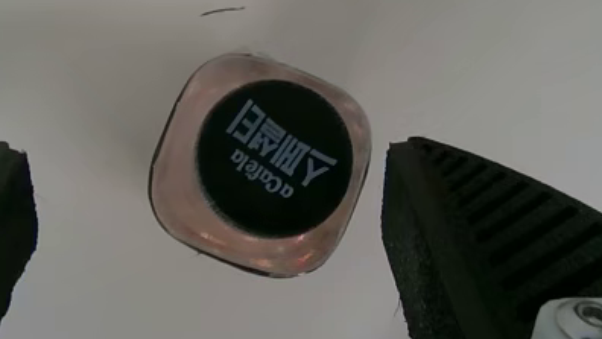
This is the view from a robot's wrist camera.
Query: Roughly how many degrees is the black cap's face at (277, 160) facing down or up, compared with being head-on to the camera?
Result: 2 degrees up
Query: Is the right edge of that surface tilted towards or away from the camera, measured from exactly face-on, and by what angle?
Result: 6 degrees away
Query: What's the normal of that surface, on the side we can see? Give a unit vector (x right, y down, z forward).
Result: (0.14, -0.02, -0.99)
